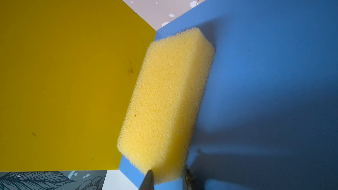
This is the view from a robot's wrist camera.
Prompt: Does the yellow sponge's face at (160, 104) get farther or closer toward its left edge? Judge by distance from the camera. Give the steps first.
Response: Normal (right, down, forward): x=-0.61, y=-0.31, z=-0.73
Result: farther

